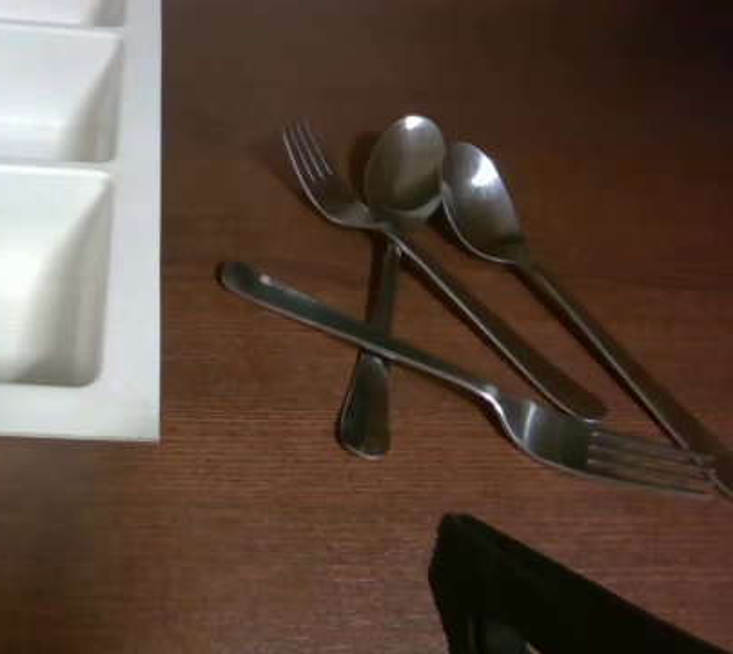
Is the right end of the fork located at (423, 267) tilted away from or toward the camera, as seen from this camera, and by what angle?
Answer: Toward the camera by 13°.
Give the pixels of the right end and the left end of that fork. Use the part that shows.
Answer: (599, 417) and (273, 140)
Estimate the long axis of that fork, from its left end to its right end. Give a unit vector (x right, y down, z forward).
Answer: (0.69, 0.70, -0.20)
